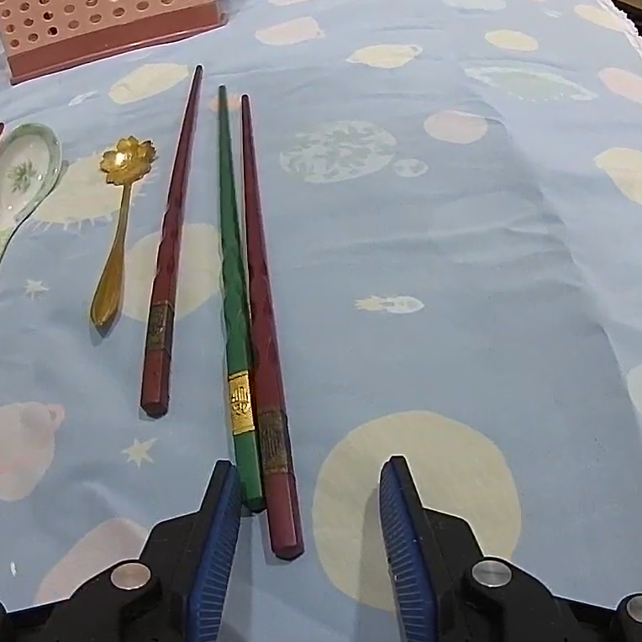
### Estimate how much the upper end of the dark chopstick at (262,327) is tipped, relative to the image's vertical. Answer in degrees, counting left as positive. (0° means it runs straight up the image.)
5

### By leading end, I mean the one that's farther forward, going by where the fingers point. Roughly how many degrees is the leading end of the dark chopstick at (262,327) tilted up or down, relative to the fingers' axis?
up by 37 degrees

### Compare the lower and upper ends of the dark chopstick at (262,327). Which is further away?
the upper end

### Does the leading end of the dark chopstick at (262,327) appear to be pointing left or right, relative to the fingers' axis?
left

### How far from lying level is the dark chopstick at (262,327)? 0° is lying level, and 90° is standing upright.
1 degree

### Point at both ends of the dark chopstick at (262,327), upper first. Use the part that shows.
(244,95) and (287,560)

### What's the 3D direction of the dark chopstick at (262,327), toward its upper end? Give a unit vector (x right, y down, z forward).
x=-0.14, y=-0.74, z=0.65

